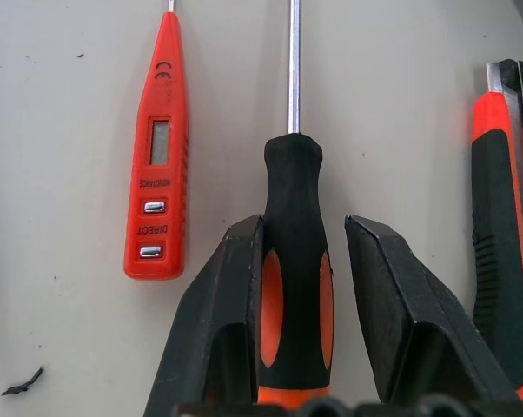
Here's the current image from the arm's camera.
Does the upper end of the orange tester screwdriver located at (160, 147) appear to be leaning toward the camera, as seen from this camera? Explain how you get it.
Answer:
Ends: upper (171, 0); lower (151, 280)
Axis, lower to upper (right, down, forward): [-0.03, -0.95, 0.32]
Result: Nope
